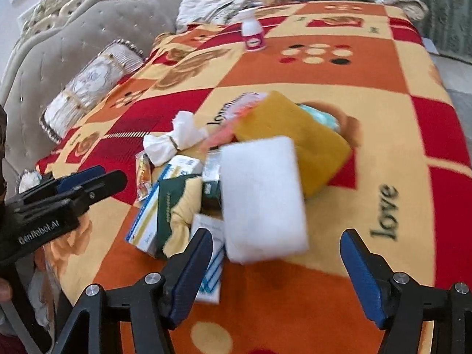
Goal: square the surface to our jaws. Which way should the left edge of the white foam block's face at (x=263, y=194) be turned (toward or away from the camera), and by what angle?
turn it 3 degrees toward the camera
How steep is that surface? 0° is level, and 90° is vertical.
20 degrees
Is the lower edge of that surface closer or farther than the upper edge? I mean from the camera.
closer
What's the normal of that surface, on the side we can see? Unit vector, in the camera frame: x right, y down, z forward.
x=-0.20, y=-0.32, z=-0.93
